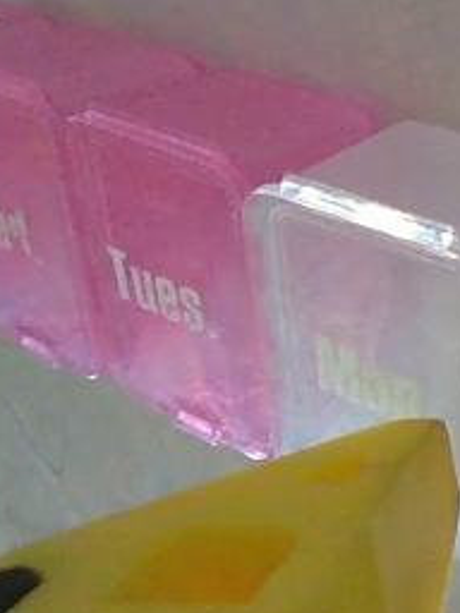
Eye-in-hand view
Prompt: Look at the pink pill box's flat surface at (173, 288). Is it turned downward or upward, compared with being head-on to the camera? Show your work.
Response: Normal (right, down, forward): x=-0.71, y=0.37, z=-0.60
Result: Down.

